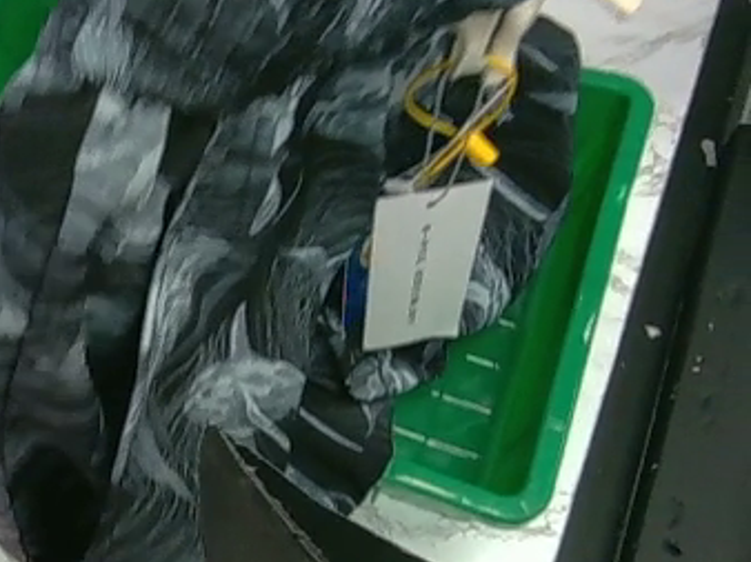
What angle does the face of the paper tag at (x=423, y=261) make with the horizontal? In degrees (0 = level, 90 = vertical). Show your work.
Normal (right, down, forward): [0.39, 0.68, -0.62]
Up: [0.13, -0.49, -0.86]
Result: 75°

